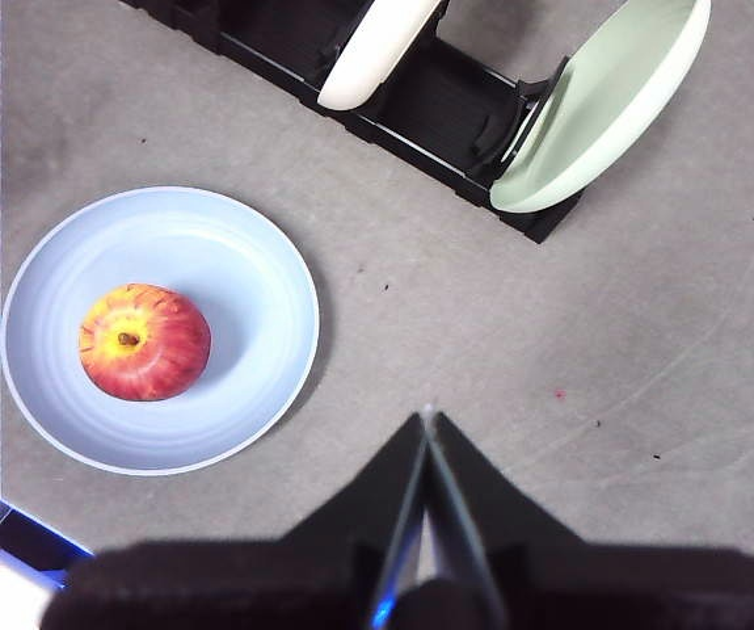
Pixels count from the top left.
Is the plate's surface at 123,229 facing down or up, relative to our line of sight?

up

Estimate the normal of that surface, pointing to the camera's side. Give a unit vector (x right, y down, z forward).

(0.12, -0.28, -0.95)

